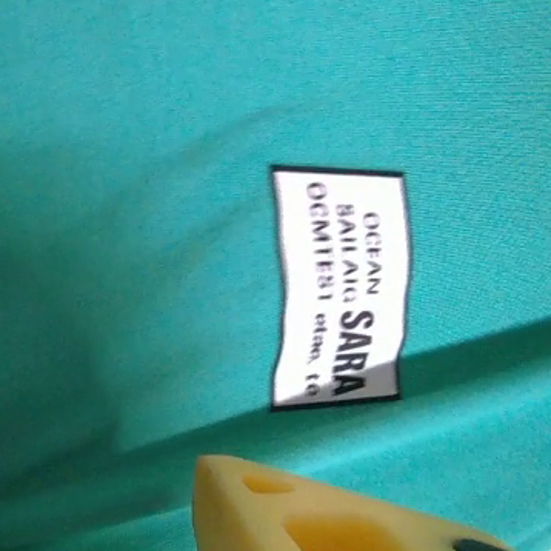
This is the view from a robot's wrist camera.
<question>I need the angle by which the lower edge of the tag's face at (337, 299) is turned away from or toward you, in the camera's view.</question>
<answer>6 degrees away</answer>
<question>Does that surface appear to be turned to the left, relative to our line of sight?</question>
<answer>no</answer>
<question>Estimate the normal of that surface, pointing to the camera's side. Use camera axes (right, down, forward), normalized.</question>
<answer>[0.56, 0.05, -0.83]</answer>
